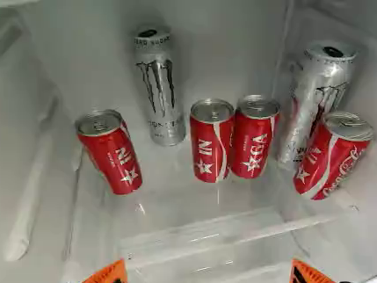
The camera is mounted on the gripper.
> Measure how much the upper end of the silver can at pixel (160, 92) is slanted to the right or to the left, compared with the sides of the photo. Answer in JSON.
{"direction": "left", "degrees": 10}
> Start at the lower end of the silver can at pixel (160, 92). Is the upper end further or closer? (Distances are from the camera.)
Closer.
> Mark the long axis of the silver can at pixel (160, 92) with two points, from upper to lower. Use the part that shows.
(148, 26) and (170, 145)
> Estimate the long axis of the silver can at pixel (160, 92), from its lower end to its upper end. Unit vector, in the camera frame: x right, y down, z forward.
(-0.08, -0.83, -0.55)
